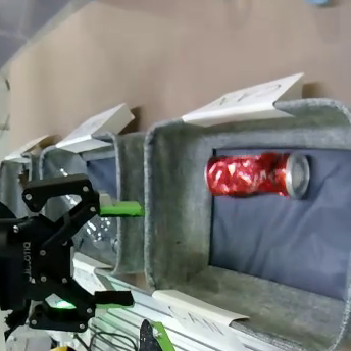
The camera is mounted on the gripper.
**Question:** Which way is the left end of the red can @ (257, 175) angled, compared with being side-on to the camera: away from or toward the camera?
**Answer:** away

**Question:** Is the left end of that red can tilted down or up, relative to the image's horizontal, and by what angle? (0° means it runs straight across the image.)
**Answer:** down by 3°

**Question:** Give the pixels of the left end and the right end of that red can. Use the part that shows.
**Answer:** (205, 178) and (309, 173)

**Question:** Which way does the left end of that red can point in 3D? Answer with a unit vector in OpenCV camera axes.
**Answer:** (-0.69, 0.07, 0.72)

